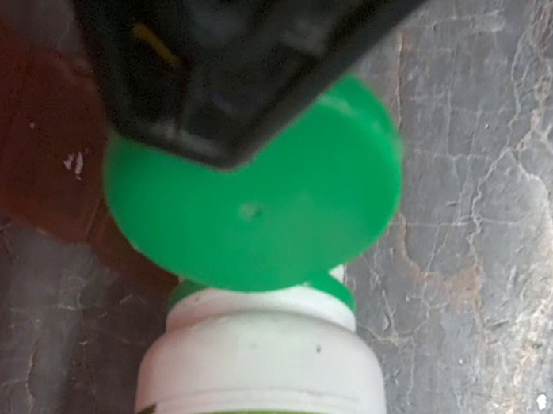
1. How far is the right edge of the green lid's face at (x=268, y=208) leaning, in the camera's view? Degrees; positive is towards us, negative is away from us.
-1
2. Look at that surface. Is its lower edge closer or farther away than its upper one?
Farther away.
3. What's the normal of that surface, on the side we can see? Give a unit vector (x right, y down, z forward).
(0.02, 0.72, -0.69)
